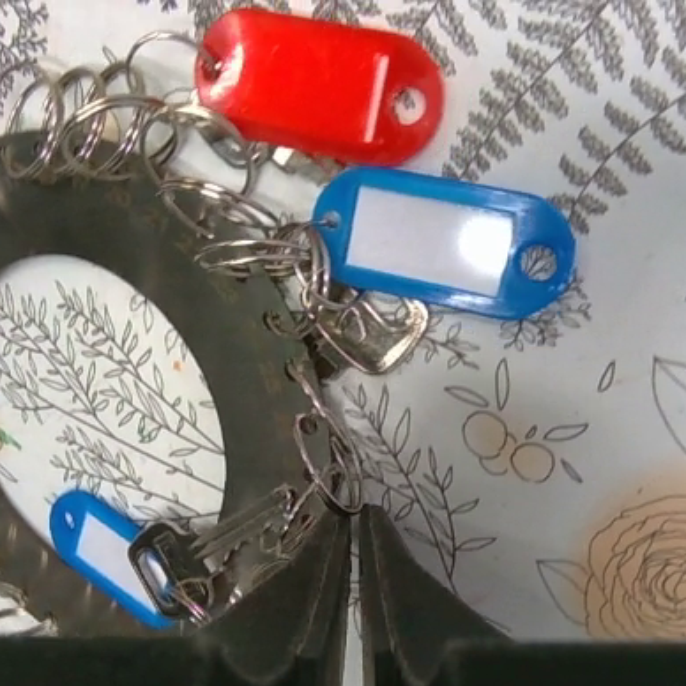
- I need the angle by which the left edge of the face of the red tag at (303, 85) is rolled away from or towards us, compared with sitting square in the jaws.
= Away from us by 21°.
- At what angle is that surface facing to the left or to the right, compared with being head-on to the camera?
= To the left by 26°.
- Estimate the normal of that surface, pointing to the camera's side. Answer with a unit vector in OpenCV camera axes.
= [-0.39, 0.13, -0.91]
